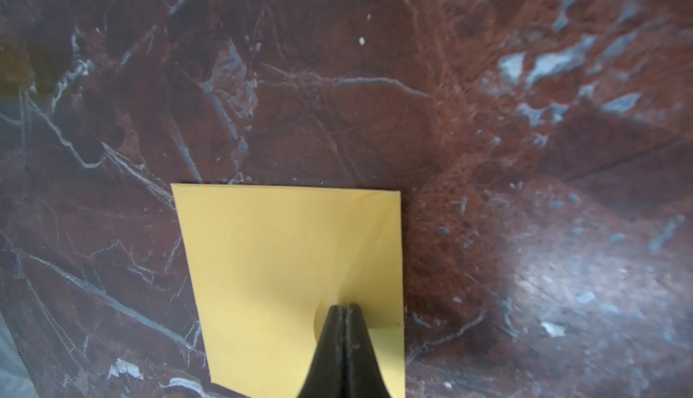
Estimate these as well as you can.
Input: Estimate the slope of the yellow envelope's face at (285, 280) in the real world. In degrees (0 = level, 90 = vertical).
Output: 0 deg
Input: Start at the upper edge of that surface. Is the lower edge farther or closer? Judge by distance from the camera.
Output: farther
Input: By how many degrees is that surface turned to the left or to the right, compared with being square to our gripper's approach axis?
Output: 21 deg to the left
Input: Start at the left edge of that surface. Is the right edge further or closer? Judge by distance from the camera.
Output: closer
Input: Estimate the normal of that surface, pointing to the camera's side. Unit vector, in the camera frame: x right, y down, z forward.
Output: [-0.35, 0.29, -0.89]
